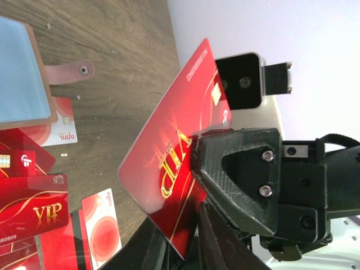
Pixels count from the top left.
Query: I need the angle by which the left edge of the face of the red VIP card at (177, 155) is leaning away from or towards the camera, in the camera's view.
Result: 57° towards
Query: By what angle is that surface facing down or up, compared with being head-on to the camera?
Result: 0°
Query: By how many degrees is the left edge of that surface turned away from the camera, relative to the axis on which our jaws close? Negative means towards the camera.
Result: -59
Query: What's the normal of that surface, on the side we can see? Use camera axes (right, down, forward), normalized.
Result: [0.85, -0.05, -0.53]
